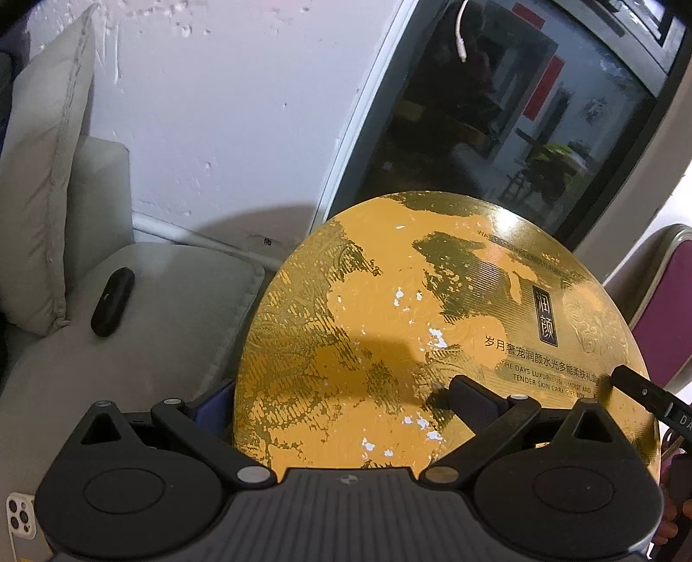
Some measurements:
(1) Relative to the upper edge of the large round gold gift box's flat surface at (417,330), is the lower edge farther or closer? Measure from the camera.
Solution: closer
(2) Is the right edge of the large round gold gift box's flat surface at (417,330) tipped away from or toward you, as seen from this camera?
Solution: away
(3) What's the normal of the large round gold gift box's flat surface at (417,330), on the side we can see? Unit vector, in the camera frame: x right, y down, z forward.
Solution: (0.25, -0.59, -0.77)
